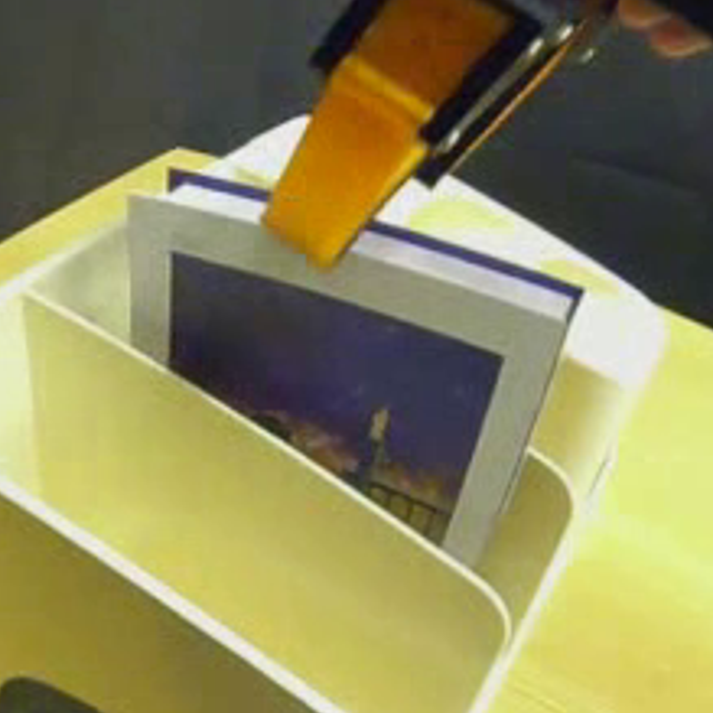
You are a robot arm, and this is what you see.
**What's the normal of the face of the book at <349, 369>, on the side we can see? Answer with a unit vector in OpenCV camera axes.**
x=-0.39, y=0.41, z=-0.83

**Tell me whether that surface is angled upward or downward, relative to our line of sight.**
Down.

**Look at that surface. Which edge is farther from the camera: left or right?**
Left.

